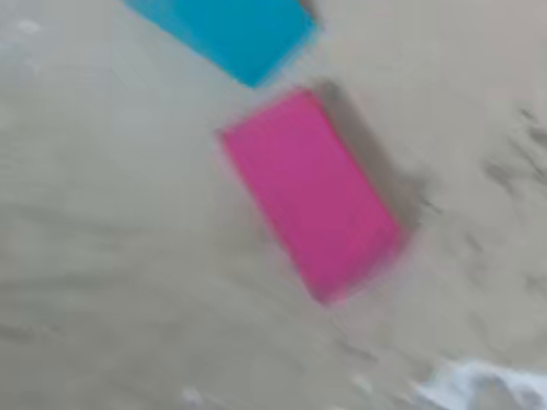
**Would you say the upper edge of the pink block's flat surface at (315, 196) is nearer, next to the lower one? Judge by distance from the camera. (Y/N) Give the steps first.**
Normal (right, down, forward): [-0.23, -0.32, -0.92]
Result: N

